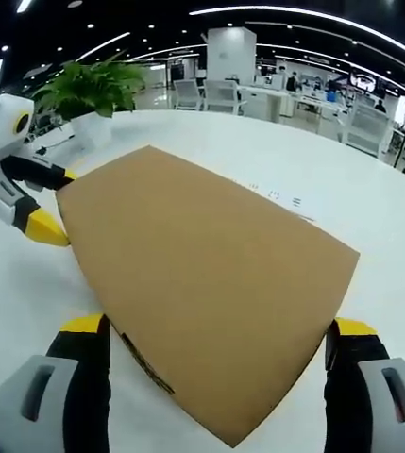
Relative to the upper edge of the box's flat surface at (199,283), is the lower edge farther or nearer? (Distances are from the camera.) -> nearer
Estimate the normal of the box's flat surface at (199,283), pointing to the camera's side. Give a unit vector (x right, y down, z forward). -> x=-0.07, y=-0.71, z=-0.70
